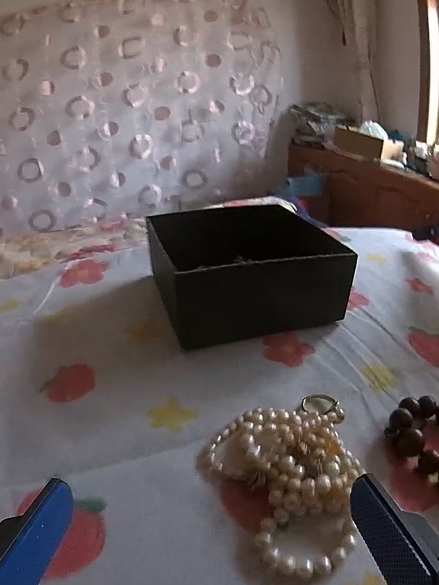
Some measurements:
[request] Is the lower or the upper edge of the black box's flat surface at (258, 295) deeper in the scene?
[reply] the lower edge
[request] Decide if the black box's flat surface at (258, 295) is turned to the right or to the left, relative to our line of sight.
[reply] to the right
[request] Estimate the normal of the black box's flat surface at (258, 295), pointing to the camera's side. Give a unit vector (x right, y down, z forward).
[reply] [0.31, 0.48, -0.82]
